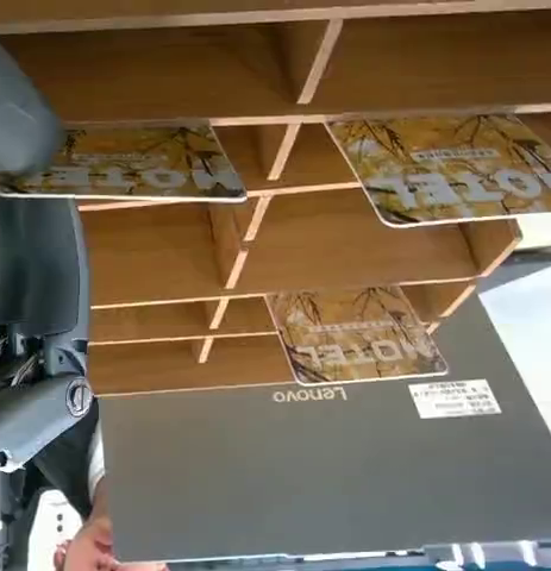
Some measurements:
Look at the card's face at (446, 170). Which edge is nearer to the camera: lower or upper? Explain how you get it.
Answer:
Normal (right, down, forward): [0.29, -0.57, -0.77]
Result: Lower.
